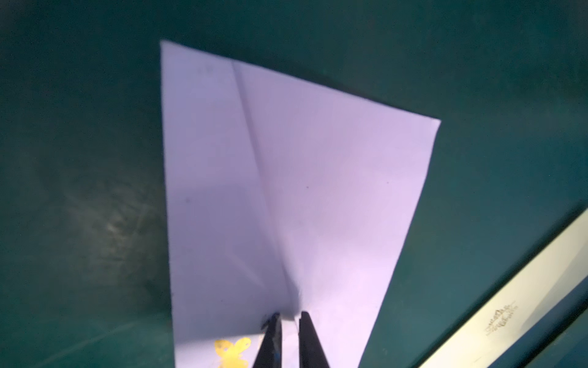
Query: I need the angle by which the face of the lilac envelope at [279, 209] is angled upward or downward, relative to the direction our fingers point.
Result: 6° up.
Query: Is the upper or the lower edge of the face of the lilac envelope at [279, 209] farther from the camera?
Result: Lower.
